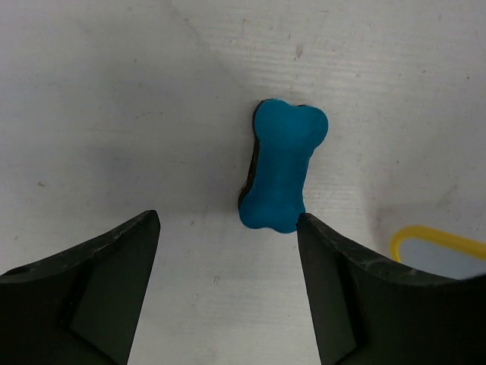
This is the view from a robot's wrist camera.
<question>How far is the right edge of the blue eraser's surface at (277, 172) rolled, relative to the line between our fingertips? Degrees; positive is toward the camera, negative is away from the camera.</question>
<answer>1</answer>
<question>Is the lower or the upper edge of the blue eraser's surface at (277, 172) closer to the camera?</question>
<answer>upper</answer>
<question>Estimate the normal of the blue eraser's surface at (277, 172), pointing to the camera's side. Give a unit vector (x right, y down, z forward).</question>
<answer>x=-0.01, y=0.26, z=-0.97</answer>
